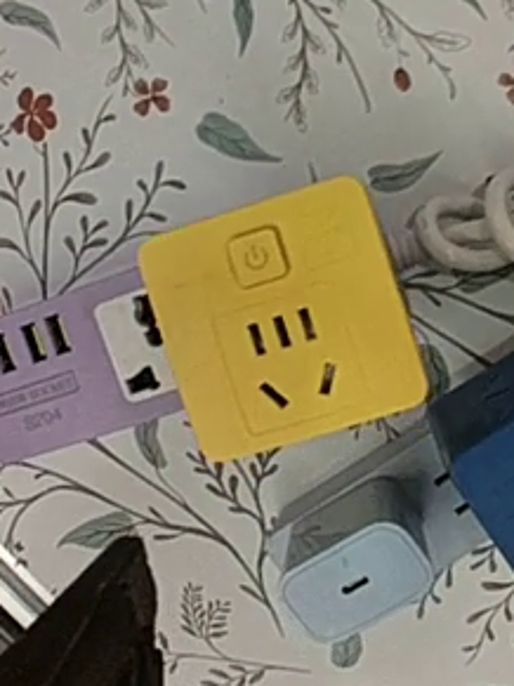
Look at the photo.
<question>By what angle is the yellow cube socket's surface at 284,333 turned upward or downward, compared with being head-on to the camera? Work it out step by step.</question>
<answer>Normal (right, down, forward): x=-0.15, y=0.13, z=-0.98
Result: Down by 7°</answer>
